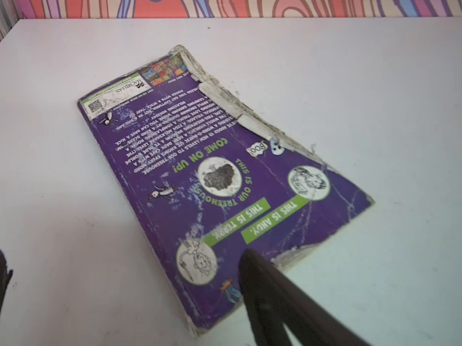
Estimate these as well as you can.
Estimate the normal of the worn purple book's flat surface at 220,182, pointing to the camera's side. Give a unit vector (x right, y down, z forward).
[0.22, -0.49, -0.85]

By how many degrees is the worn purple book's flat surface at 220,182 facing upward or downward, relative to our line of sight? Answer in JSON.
{"direction": "up", "degrees": 27}

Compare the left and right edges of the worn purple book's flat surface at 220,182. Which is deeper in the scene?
Right

